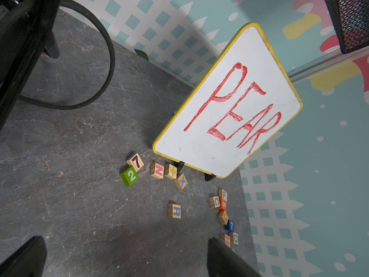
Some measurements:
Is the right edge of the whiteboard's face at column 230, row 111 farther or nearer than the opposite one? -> farther
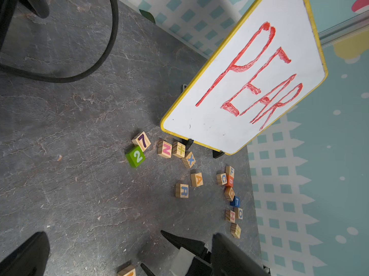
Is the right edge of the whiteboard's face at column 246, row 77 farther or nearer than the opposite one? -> farther
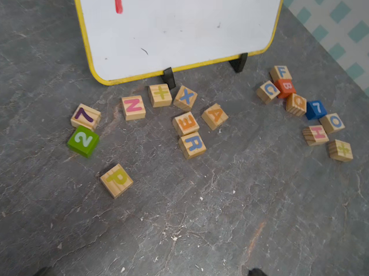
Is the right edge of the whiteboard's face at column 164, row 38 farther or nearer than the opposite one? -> farther
